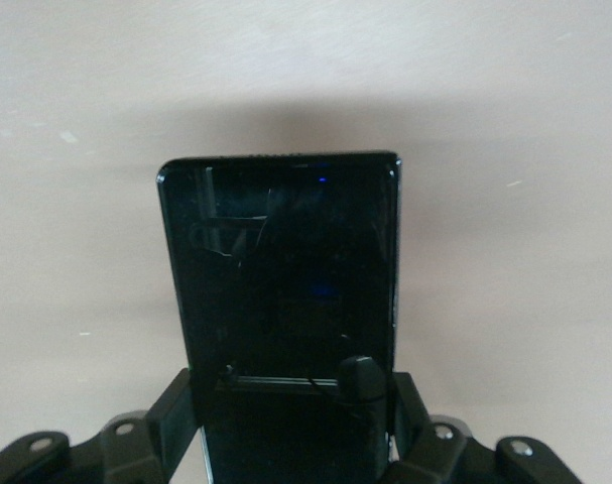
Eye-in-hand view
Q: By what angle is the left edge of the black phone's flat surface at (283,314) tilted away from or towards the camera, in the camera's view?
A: 10 degrees away from the camera
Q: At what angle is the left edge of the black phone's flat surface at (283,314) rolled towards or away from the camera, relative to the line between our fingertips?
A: 4 degrees away from the camera
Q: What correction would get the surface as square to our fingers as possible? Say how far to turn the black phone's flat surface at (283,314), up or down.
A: turn it 10 degrees up
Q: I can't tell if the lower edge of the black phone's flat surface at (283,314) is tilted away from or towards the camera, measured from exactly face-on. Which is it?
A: away from the camera
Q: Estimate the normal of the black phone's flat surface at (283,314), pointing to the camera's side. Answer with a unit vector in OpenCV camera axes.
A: [-0.11, 0.28, -0.96]
